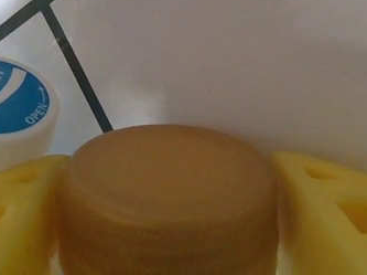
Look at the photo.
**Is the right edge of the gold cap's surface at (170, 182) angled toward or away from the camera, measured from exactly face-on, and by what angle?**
1° away from the camera

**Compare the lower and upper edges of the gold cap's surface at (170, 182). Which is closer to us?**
The lower edge

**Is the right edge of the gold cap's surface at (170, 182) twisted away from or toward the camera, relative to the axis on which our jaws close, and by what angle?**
1° away from the camera

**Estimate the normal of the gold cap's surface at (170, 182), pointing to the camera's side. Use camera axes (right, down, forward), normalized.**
x=0.02, y=-0.88, z=-0.48

